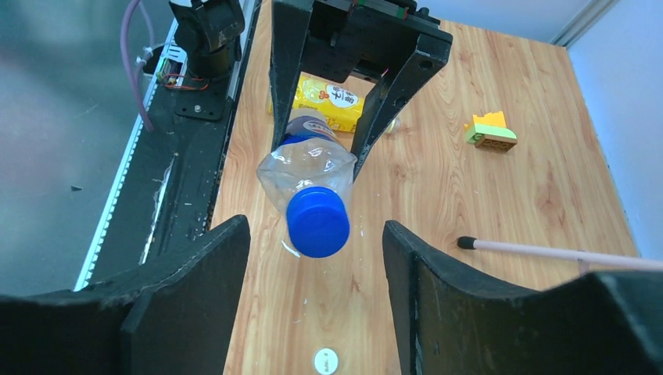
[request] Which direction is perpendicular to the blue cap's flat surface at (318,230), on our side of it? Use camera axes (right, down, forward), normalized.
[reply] x=0.20, y=0.35, z=-0.92
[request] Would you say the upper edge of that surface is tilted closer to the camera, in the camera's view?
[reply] Yes
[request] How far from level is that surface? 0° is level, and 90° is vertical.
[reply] 45°
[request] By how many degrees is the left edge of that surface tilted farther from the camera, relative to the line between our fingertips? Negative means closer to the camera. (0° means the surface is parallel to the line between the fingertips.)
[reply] -11
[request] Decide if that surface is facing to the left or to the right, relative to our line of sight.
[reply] To the right
